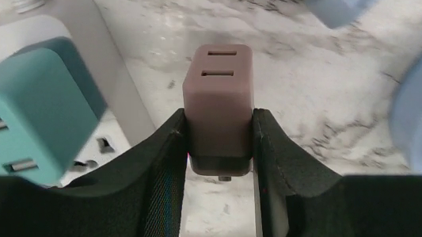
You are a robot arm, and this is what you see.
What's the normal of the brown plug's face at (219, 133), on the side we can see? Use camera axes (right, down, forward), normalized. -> [-0.12, 0.56, -0.82]
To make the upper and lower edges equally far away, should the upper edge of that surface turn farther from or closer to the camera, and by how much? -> Turn it 37° farther from the camera
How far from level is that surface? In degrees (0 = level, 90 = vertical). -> 3°
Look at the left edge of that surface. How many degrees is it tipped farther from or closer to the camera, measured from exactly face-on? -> 7° farther
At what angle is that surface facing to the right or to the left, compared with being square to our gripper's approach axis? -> 4° left
